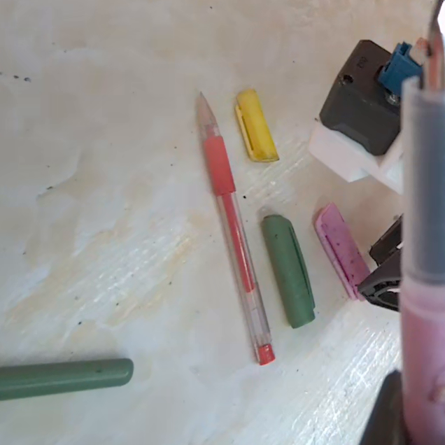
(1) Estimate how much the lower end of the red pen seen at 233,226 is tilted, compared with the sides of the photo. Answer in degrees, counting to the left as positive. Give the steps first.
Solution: Ends: lower 268,363; upper 200,93
Result: -14
